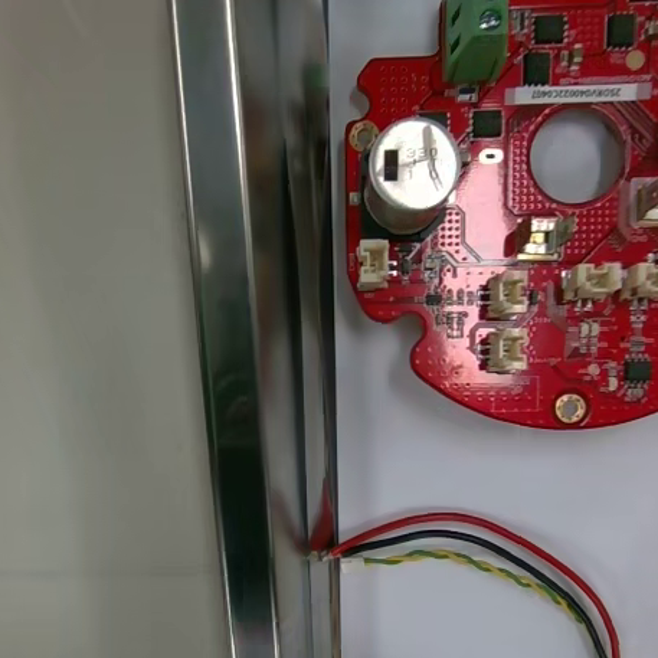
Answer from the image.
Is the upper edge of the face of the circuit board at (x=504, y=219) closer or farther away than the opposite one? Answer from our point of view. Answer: Farther away
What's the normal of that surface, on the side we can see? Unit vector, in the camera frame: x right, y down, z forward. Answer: (0.00, -0.13, -0.99)
